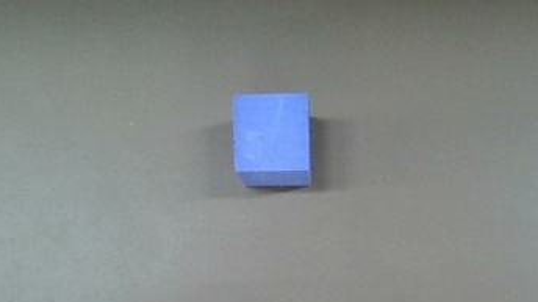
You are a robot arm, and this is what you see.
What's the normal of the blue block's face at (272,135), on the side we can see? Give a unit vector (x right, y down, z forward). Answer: [-0.05, -0.21, -0.98]
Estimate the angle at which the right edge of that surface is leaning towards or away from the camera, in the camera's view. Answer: Towards the camera by 2°
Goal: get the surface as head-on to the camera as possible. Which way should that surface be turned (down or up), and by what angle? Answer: Turn it down by 13°
